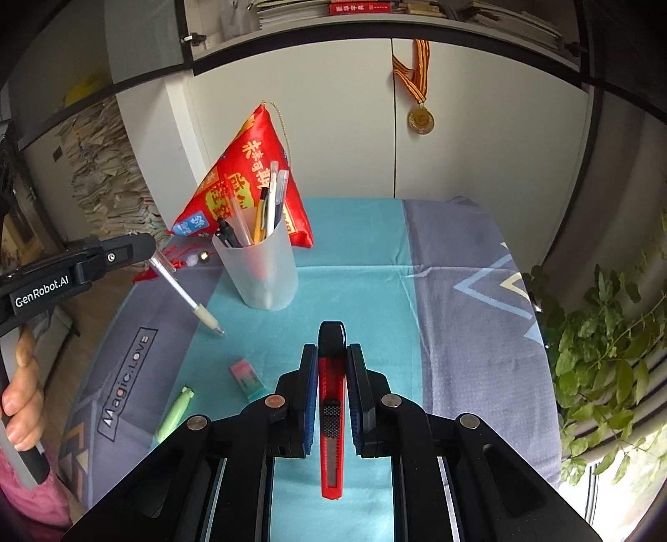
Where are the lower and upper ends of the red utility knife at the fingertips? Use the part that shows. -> (331, 499) and (331, 357)
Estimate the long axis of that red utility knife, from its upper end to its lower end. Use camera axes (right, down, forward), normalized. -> (0.00, 1.00, -0.10)
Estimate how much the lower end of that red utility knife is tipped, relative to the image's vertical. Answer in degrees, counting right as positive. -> 0
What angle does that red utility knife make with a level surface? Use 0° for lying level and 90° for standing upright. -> 40 degrees
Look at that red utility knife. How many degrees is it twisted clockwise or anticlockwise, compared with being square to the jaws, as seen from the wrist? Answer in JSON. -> {"direction": "none", "degrees": 0}
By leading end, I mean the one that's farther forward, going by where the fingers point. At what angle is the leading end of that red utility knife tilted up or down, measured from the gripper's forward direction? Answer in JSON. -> {"direction": "up", "degrees": 73}
